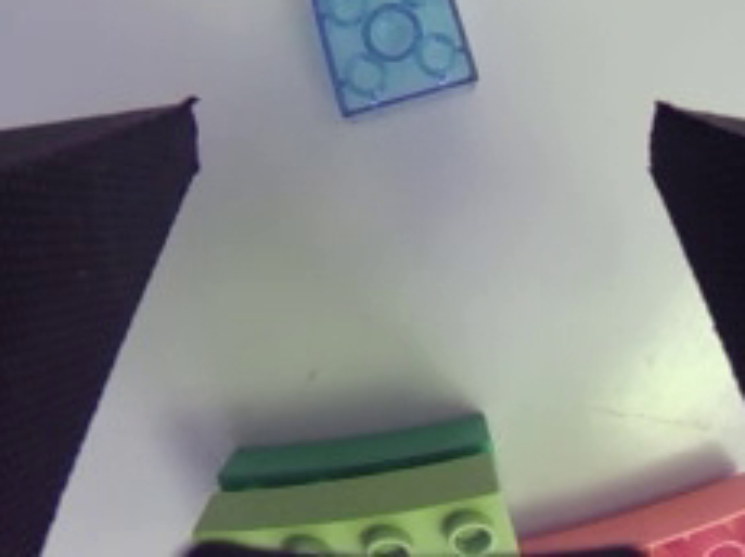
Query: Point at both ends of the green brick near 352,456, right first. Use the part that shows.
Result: 487,431 and 216,471
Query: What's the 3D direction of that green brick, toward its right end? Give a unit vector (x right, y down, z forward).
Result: x=0.98, y=-0.20, z=-0.08
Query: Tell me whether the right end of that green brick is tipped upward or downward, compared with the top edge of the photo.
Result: upward
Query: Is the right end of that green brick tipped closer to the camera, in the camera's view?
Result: yes
